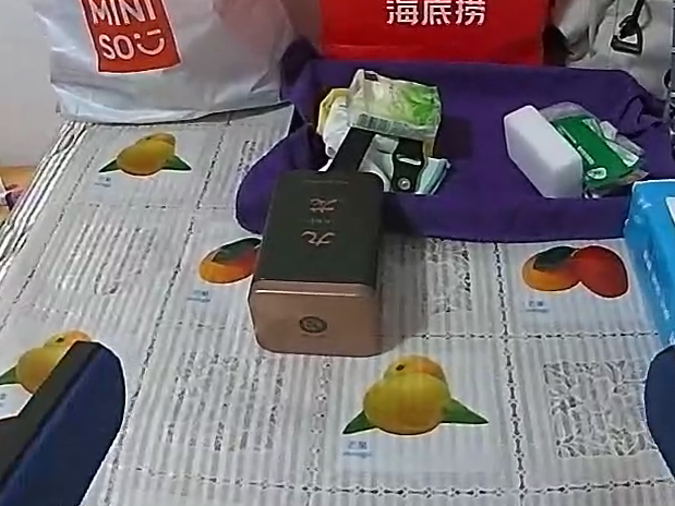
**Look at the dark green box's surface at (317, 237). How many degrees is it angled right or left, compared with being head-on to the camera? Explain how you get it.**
Normal (right, down, forward): x=-0.05, y=-0.69, z=-0.72
Result: left by 6°

